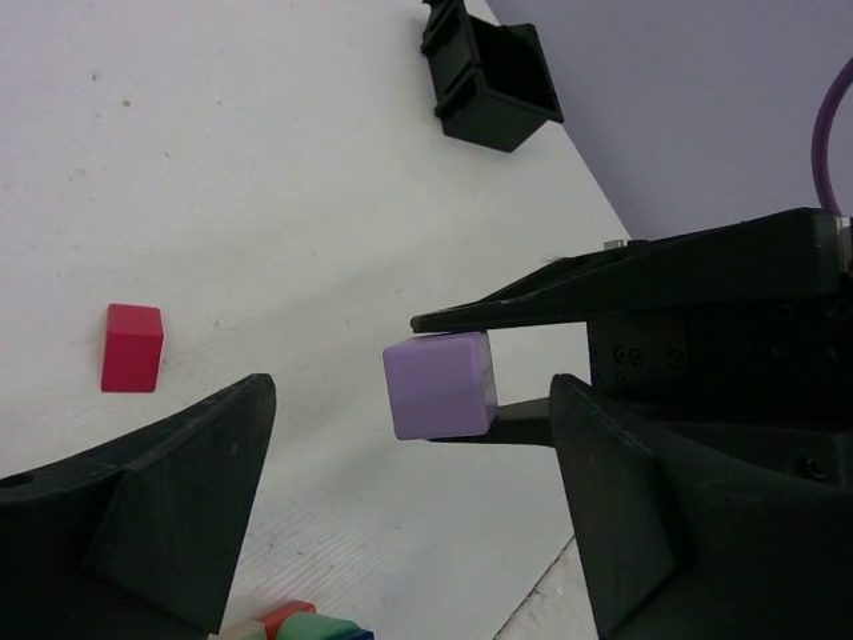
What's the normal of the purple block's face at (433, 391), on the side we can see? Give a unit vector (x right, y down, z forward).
(-0.23, 0.06, -0.97)

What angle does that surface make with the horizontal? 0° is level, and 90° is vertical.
53°.

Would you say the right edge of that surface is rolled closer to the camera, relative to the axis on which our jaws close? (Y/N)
Y

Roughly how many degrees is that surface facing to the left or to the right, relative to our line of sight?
Left by 13°.

